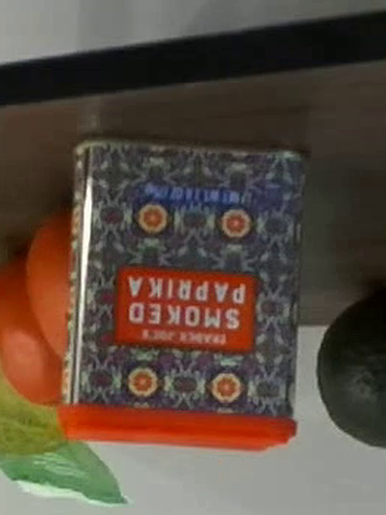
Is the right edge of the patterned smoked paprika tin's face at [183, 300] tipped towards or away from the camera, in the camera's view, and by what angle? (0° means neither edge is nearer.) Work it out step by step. Normal (right, down, forward): x=0.11, y=-0.22, z=-0.97
Result: away by 6°
